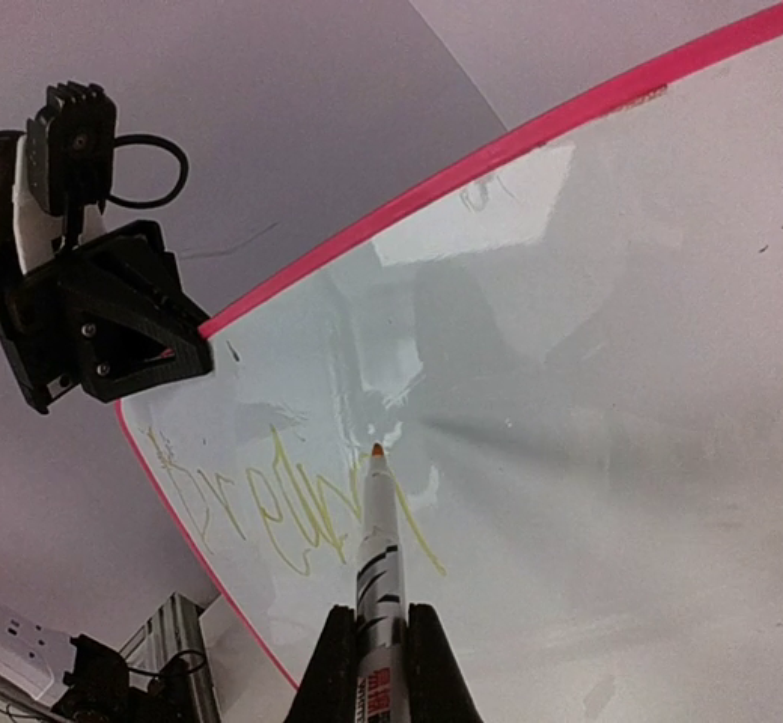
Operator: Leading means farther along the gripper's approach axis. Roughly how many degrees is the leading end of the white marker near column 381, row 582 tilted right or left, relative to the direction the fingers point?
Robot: 0°
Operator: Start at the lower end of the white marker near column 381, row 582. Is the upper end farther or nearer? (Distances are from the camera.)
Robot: farther
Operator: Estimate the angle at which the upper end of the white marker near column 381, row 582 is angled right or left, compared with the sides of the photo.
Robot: 0°
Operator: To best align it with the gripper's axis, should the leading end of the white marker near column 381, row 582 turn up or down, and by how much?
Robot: turn it up by 5°
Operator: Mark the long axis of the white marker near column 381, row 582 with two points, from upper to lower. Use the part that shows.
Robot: column 381, row 443 and column 382, row 722
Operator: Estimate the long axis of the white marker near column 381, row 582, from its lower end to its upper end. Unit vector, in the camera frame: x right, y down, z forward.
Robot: [-0.02, -0.37, 0.93]
